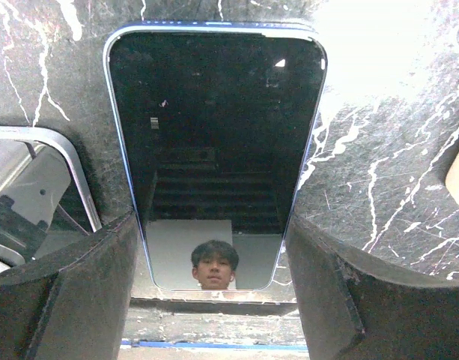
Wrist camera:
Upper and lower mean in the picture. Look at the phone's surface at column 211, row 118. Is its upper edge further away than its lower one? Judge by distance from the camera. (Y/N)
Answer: N
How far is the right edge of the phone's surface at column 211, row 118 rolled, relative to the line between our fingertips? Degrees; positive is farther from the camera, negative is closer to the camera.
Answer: 0
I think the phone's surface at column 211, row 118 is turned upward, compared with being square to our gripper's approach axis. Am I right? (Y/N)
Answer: Y
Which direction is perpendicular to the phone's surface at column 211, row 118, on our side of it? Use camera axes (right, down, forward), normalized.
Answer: (0.04, 0.64, -0.77)
